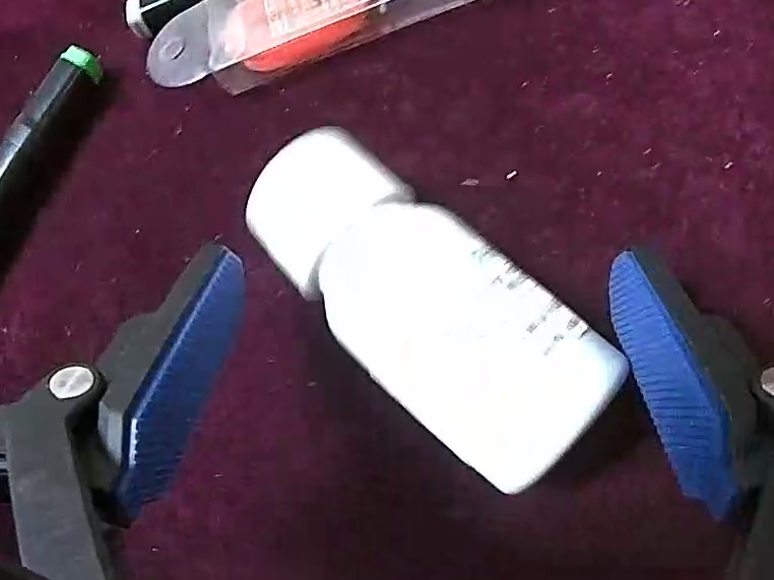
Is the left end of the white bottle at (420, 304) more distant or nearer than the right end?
More distant
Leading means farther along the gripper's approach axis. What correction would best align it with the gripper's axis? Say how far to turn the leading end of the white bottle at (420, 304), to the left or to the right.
Turn it 46° right
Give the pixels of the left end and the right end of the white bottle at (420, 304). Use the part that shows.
(271, 159) and (576, 439)
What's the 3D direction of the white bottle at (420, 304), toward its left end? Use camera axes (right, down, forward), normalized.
x=-0.65, y=-0.64, z=0.41
